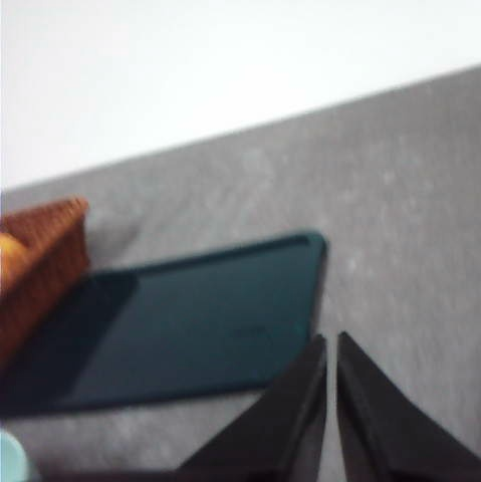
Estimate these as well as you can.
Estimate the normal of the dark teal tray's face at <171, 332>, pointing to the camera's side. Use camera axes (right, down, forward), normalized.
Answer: (-0.39, -0.79, -0.47)
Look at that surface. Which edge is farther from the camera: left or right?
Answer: The left edge
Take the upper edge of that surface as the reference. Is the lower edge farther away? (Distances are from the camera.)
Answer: No
